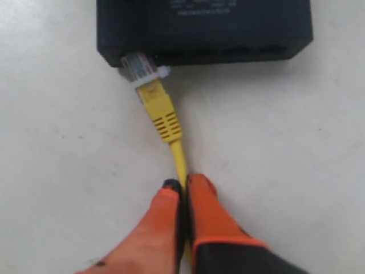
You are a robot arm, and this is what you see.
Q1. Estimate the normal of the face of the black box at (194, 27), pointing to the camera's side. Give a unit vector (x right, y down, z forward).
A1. x=0.01, y=0.03, z=-1.00

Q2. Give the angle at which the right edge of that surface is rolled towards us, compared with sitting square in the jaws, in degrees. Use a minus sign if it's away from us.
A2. 1

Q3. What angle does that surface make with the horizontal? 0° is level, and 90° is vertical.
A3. 3 deg

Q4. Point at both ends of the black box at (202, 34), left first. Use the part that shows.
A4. (96, 27) and (312, 39)

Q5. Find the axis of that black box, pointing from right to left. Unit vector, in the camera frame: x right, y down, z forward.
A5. x=-1.00, y=-0.03, z=-0.08

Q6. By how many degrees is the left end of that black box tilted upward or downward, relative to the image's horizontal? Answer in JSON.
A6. {"direction": "up", "degrees": 3}

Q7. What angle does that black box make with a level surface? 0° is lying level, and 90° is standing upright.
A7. 3 deg

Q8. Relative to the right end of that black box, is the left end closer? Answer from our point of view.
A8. Yes

